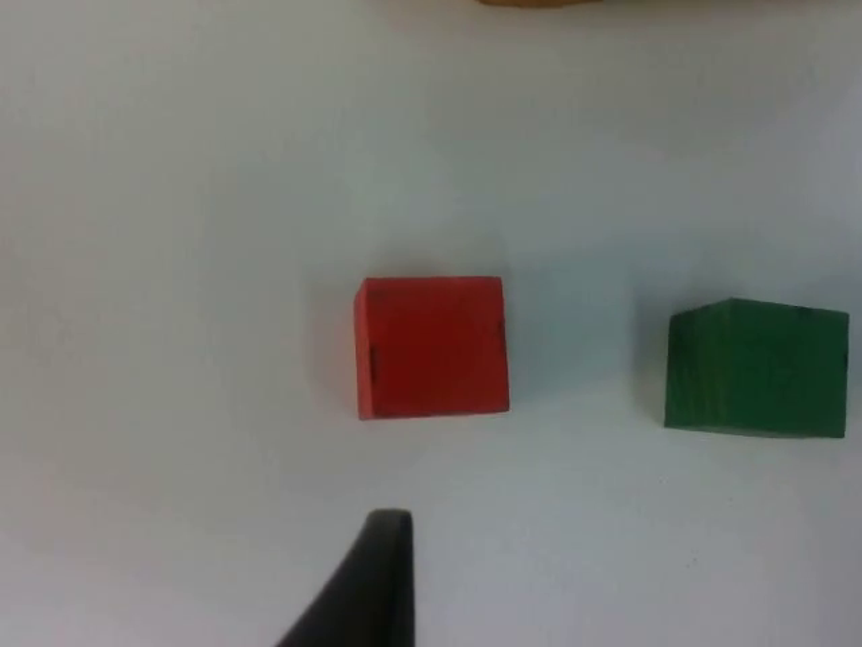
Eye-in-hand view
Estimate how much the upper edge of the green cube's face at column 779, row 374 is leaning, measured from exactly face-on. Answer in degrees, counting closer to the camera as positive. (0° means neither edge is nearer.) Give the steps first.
Normal (right, down, forward): x=0.16, y=-0.13, z=-0.98
Result: -5

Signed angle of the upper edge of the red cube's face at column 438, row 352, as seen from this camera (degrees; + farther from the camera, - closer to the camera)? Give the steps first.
Normal (right, down, forward): x=0.16, y=-0.15, z=-0.98
Result: 7

